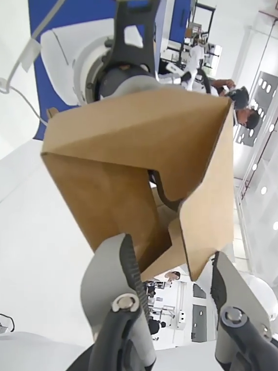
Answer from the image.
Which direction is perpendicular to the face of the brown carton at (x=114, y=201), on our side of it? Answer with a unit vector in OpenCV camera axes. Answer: x=0.18, y=0.39, z=-0.90
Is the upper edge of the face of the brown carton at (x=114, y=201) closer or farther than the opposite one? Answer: closer
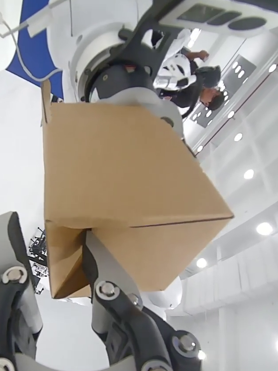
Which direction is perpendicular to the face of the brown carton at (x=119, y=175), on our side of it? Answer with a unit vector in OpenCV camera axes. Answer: x=0.25, y=-0.74, z=-0.62
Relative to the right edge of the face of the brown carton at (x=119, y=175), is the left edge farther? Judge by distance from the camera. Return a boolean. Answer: false
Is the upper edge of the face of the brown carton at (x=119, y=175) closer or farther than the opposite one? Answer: farther
